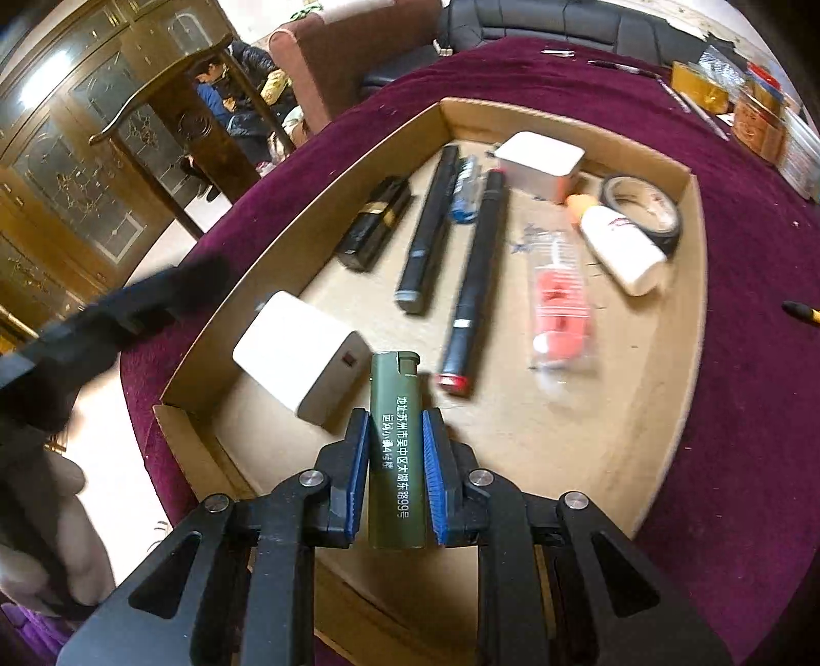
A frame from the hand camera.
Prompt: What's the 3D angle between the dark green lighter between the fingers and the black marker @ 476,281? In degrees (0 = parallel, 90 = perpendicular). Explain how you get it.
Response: Ends: lower 394,548; upper 397,351
Axis, upper to lower (right, down, forward): (0.01, 0.85, -0.52)
Other ends: upper 499,170; lower 447,392
Other axis, lower to upper: (0.30, -0.87, 0.39)
Result: 20 deg.

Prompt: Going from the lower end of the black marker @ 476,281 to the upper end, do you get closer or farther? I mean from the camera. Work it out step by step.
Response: Ends: upper 499,170; lower 447,392
Axis, lower to upper (right, down, forward): (0.30, -0.87, 0.39)
Result: Farther.

